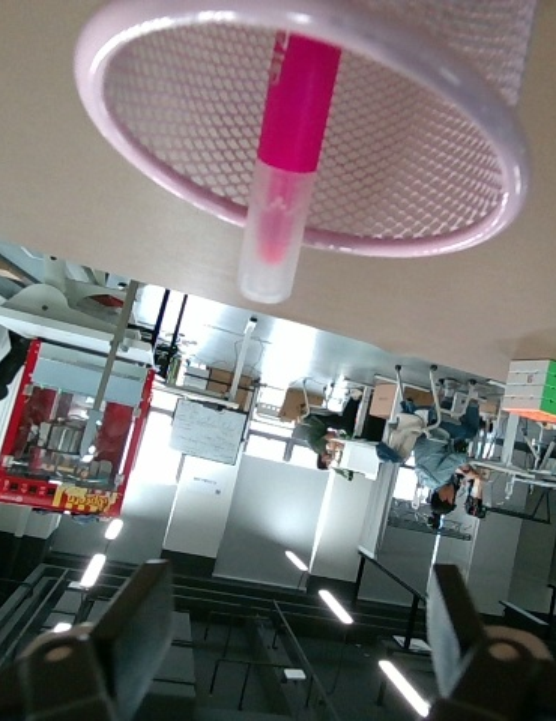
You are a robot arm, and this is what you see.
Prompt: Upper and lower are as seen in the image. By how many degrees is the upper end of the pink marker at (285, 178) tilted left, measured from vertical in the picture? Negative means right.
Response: -10

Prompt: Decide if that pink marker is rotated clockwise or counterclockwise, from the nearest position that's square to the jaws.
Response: clockwise

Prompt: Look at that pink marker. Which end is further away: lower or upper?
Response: lower

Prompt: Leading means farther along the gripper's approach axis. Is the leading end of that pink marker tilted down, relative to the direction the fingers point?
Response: yes

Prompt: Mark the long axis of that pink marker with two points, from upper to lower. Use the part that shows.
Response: (308, 38) and (264, 302)

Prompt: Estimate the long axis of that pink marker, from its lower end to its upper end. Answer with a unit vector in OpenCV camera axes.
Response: [0.16, -0.80, -0.58]

